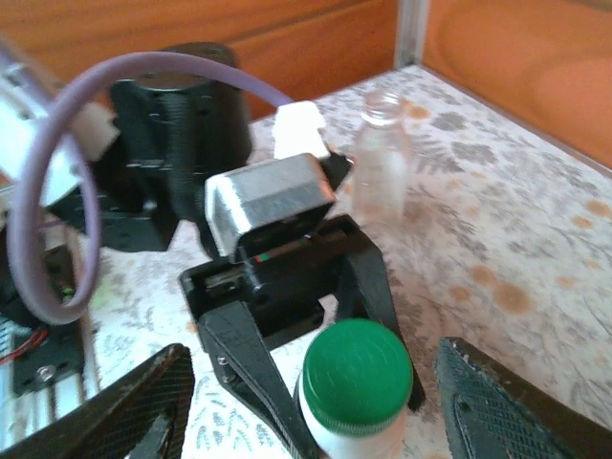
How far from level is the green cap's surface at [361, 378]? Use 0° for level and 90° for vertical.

2 deg

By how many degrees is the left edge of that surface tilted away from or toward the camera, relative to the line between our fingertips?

away by 2 deg

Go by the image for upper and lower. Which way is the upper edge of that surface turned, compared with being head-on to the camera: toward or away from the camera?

away

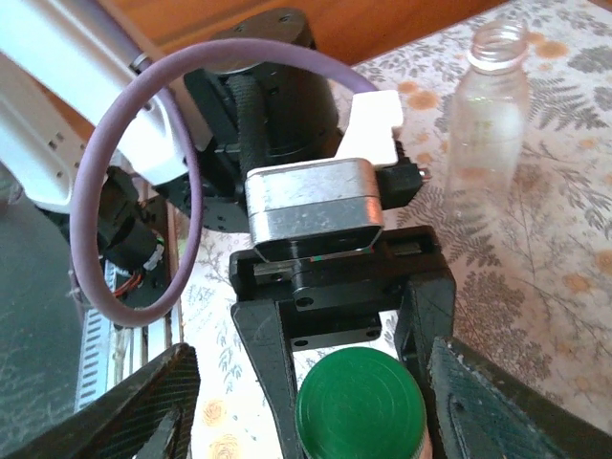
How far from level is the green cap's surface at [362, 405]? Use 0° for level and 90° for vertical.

9 deg

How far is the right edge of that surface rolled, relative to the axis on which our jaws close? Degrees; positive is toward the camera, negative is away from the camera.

8

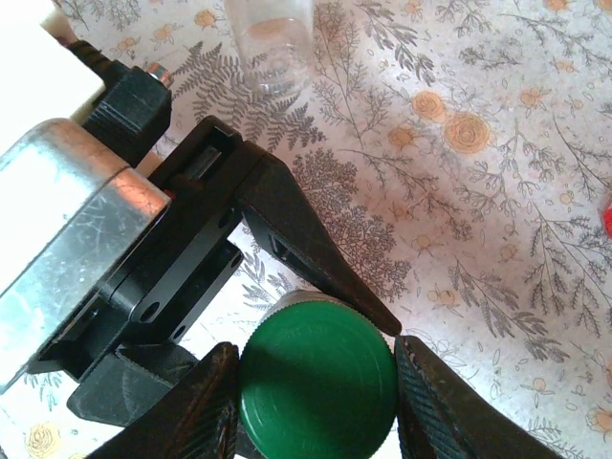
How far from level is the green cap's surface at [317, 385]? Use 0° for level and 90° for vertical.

4 deg

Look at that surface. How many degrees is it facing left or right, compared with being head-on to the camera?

right by 1 deg

